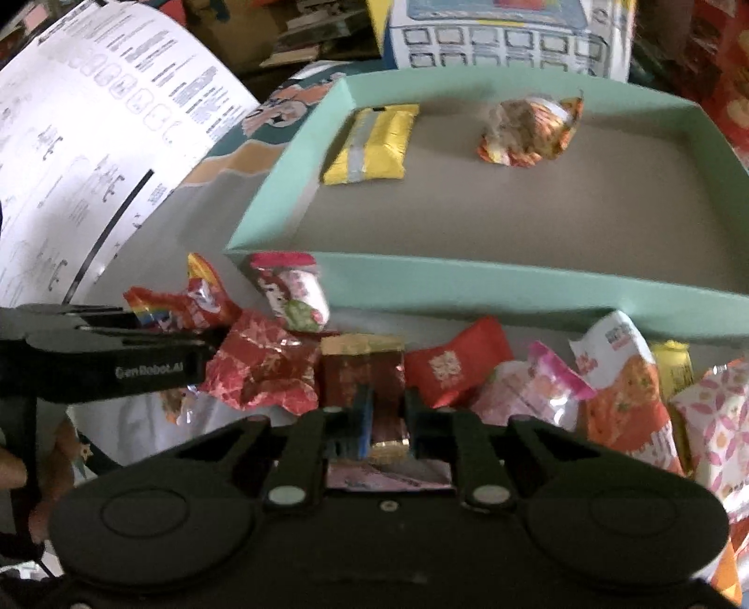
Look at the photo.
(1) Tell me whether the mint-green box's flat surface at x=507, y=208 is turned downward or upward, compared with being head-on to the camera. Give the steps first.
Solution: Normal (right, down, forward): [-0.25, -0.49, -0.84]
Result: upward
